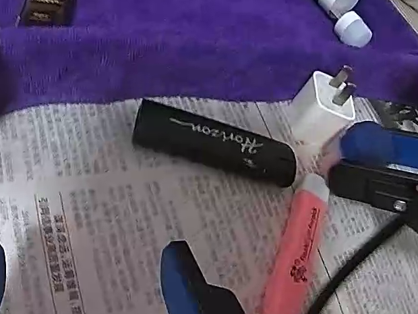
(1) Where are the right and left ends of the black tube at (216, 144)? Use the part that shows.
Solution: (297, 171) and (135, 119)
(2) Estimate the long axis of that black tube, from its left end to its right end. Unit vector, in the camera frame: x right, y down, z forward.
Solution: [0.93, 0.28, 0.25]
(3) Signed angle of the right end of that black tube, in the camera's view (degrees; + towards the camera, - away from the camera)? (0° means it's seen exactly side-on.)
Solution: -16
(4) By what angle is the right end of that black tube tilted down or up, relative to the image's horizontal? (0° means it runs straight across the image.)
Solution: 18° down
